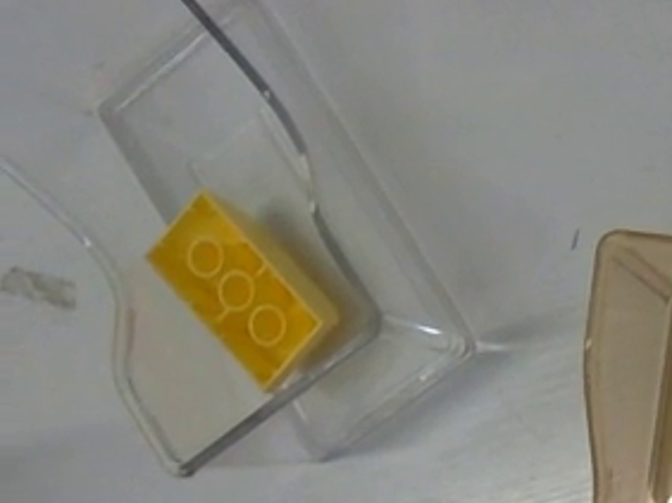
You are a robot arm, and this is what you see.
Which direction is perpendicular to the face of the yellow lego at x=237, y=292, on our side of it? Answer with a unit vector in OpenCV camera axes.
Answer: x=-0.51, y=-0.20, z=-0.84
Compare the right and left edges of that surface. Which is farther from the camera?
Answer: The left edge.
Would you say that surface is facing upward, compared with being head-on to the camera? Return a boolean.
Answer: True
